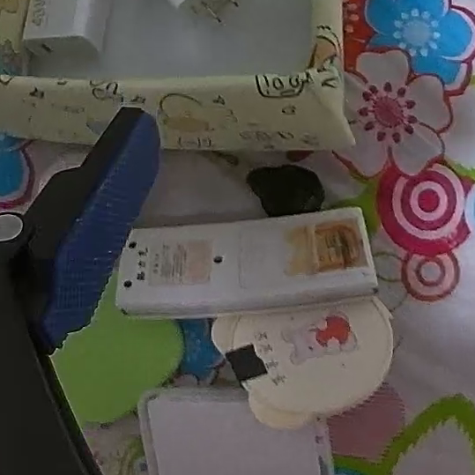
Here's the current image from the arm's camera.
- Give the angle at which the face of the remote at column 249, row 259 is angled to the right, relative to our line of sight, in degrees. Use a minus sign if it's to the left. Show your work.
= Normal (right, down, forward): x=-0.21, y=-0.47, z=-0.86
Result: -13
